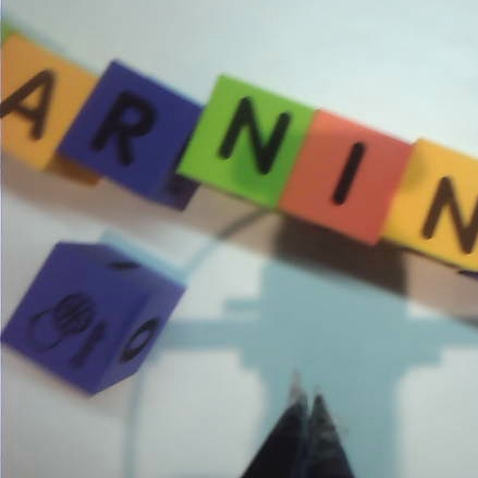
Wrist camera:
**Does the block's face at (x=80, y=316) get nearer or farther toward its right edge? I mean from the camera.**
Nearer.

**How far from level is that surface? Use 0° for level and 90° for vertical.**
2°.

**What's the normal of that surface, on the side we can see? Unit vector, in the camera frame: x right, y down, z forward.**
(-0.17, -0.03, -0.99)

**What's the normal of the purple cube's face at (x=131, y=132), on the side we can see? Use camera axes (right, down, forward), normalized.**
(-0.18, -0.03, -0.98)

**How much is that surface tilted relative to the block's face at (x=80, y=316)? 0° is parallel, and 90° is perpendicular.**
1°.

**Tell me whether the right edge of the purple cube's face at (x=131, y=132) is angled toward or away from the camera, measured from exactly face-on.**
Toward.

